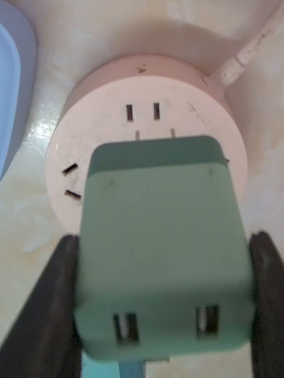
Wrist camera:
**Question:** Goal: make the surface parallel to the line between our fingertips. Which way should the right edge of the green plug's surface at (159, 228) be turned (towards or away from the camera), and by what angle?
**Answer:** Turn it away from the camera by 2 deg

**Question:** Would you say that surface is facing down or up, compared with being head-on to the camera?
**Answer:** Up

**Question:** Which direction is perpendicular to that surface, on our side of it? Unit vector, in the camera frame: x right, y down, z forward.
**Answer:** x=-0.06, y=-0.67, z=-0.74

